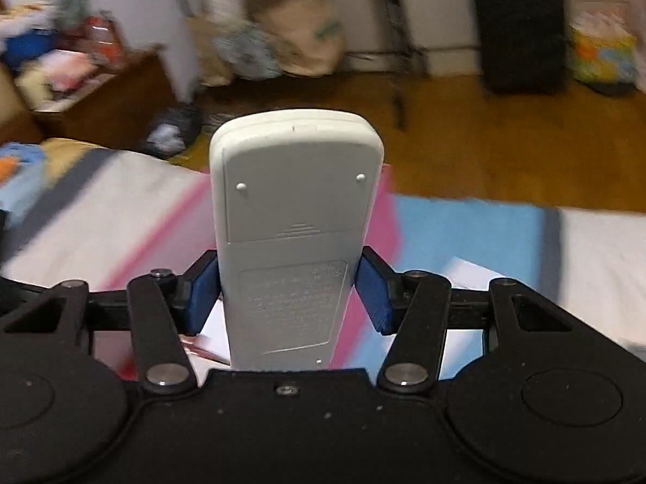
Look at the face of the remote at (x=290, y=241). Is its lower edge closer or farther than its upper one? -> Farther.
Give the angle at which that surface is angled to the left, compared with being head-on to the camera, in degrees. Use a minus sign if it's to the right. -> -11
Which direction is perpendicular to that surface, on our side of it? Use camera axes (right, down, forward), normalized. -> (0.21, 0.65, -0.73)
